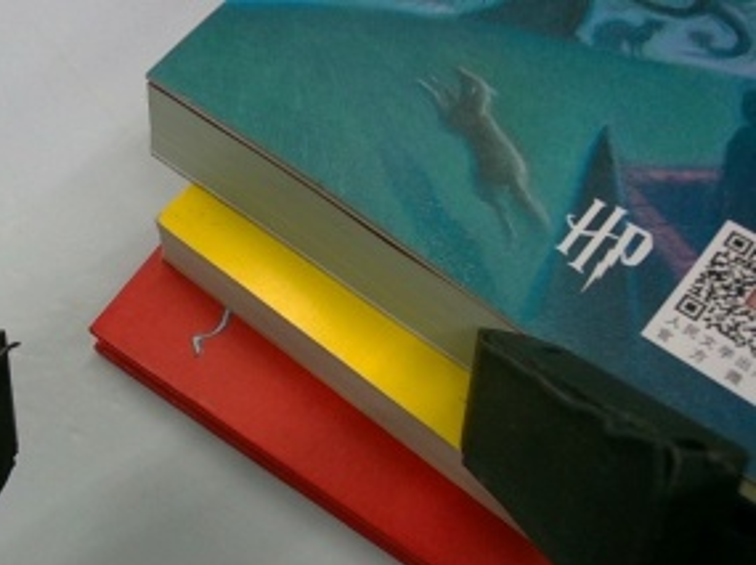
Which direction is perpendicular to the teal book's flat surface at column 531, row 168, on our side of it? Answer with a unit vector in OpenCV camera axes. x=0.21, y=-0.42, z=-0.88
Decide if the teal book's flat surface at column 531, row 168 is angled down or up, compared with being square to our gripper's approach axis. Up.
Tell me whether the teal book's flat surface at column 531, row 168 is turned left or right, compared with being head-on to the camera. Right.
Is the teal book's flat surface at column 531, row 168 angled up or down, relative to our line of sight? Up.
